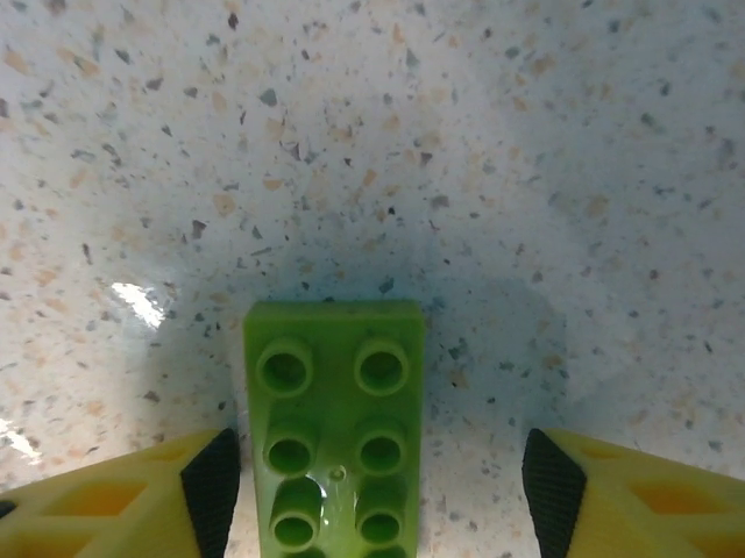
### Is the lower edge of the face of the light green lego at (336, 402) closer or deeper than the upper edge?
Deeper.

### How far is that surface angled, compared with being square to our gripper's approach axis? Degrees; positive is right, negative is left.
4

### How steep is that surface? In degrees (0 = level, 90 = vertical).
1 degree.

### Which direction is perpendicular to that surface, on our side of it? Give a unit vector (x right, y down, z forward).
(0.06, 0.23, -0.97)

